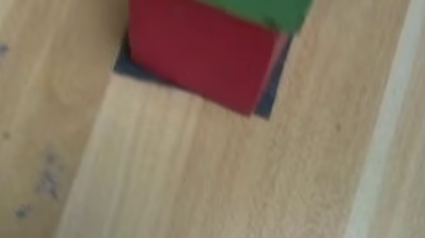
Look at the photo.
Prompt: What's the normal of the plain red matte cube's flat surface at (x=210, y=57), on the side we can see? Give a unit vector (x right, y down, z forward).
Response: x=-0.37, y=0.80, z=-0.47

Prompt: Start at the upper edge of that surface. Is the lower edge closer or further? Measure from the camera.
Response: further

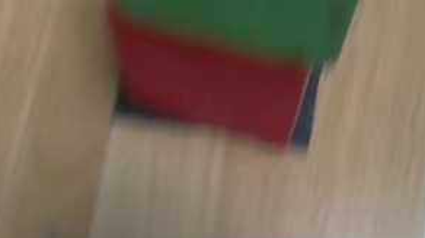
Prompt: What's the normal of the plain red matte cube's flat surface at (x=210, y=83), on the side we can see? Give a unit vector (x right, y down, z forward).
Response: x=-0.30, y=0.84, z=-0.45

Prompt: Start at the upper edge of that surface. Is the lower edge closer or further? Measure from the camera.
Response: further

